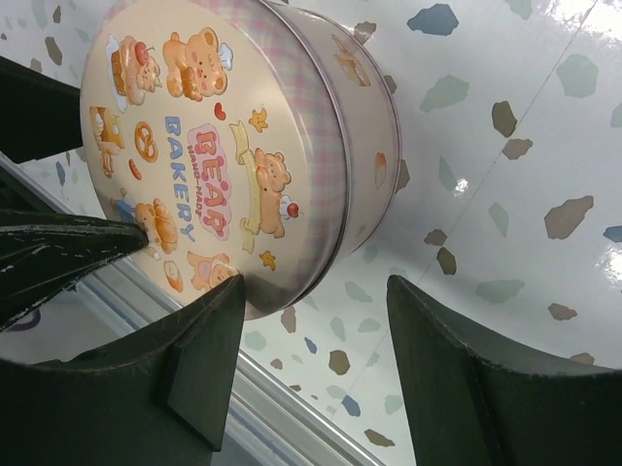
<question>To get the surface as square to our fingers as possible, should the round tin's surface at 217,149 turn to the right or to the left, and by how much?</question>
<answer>Turn it to the right by 33 degrees.</answer>
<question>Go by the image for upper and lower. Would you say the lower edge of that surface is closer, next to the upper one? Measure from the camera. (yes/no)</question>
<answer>No.</answer>
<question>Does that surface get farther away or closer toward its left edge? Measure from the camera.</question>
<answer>Farther away.</answer>
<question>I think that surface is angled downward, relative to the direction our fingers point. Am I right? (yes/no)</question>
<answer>No.</answer>
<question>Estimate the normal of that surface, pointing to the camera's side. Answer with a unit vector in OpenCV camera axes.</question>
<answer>(-0.51, 0.31, -0.80)</answer>
